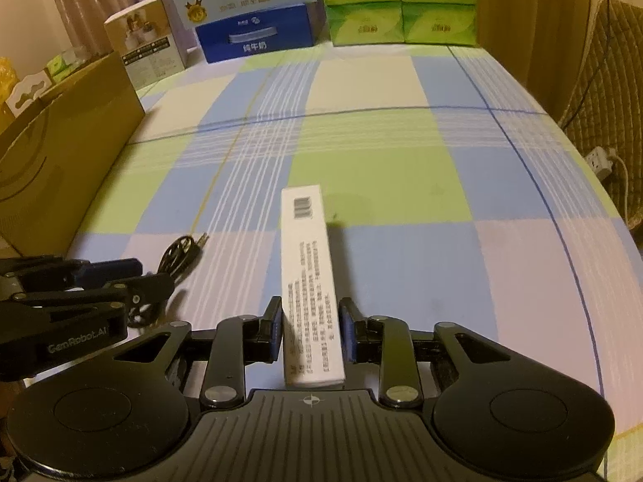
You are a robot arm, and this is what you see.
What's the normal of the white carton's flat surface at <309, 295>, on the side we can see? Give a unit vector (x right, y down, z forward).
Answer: (-0.06, -0.64, -0.77)
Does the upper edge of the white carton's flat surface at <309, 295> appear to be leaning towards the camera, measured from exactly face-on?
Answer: no
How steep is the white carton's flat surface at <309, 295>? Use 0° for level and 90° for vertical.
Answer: 5°
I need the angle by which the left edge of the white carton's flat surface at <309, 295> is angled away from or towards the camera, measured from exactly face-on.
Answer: away by 6°
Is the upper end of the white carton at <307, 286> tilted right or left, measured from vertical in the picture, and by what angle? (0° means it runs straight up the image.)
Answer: left by 4°
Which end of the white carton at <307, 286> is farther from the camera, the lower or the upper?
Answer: upper
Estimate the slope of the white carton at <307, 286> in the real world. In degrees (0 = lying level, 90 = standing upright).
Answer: 2°
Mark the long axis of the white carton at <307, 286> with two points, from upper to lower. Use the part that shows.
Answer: <300, 186> and <314, 386>
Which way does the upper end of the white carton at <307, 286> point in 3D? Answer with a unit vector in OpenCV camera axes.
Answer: (-0.09, -0.76, 0.64)
